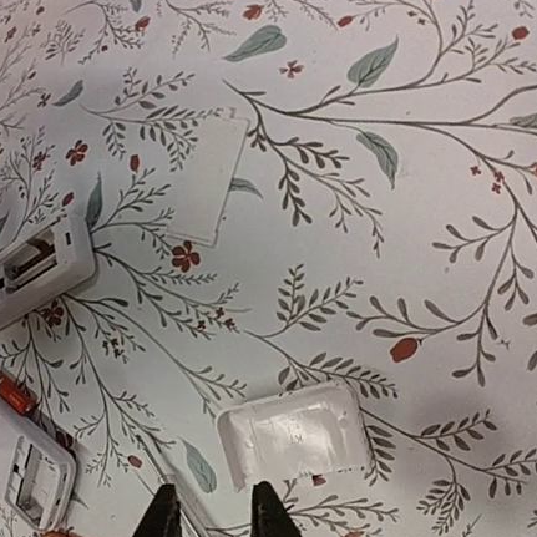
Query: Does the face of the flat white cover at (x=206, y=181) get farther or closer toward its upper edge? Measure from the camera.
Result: Farther
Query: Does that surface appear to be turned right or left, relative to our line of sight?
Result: Left
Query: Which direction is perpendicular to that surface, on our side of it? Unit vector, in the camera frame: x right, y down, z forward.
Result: [-0.33, -0.18, -0.93]
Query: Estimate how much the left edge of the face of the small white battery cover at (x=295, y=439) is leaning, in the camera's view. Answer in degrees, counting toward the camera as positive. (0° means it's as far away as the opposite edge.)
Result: -16
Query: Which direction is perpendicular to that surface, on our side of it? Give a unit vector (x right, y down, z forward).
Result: [-0.33, -0.17, -0.93]
